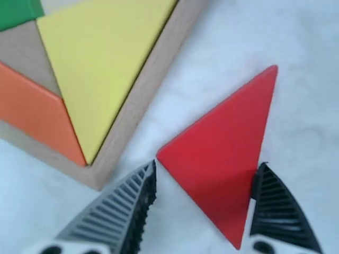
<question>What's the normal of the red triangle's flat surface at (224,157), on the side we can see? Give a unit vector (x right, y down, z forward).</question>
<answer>x=-0.10, y=0.28, z=-0.95</answer>
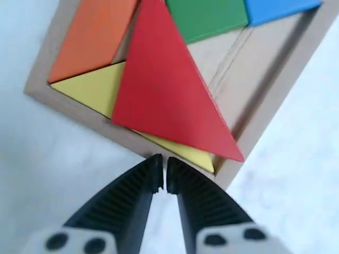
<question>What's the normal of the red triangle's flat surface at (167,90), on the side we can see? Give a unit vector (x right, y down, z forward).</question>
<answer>x=-0.10, y=0.18, z=-0.98</answer>
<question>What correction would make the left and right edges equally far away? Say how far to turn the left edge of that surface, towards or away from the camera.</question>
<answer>Turn it towards the camera by 6°</answer>
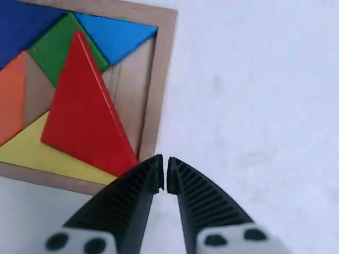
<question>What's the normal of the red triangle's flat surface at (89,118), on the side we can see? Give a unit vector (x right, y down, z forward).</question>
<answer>x=-0.23, y=0.29, z=-0.93</answer>
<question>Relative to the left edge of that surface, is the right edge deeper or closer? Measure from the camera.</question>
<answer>Closer</answer>
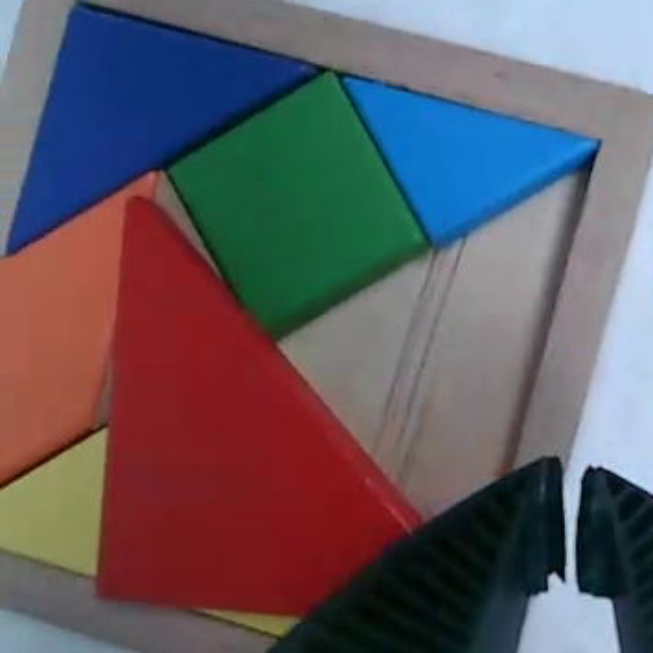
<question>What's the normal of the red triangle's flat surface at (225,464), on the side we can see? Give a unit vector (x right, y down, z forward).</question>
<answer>x=-0.40, y=-0.03, z=-0.92</answer>
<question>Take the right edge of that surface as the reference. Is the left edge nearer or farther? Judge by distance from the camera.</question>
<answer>Farther</answer>
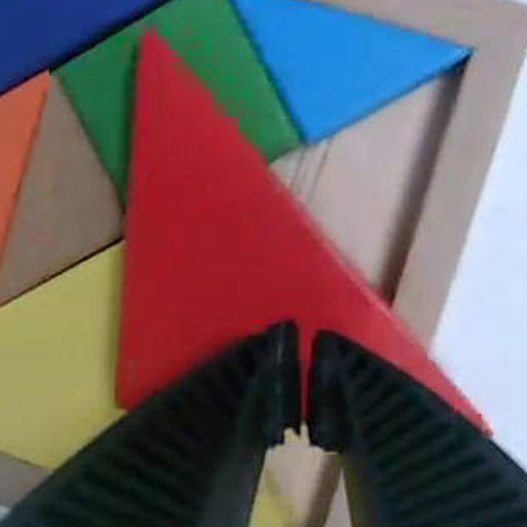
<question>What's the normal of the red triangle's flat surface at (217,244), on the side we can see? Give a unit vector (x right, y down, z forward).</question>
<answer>x=-0.28, y=0.12, z=-0.95</answer>
